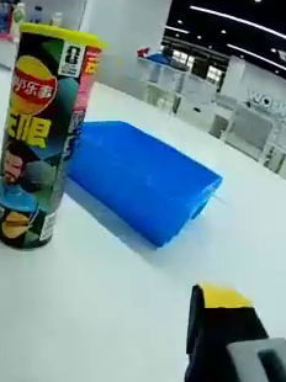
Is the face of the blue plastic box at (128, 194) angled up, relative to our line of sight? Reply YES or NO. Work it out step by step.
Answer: Normal (right, down, forward): [-0.54, 0.29, -0.79]
Result: NO
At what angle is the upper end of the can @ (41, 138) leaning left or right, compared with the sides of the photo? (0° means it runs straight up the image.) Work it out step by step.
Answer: Ends: upper (66, 28); lower (18, 248)
Result: 12° right.
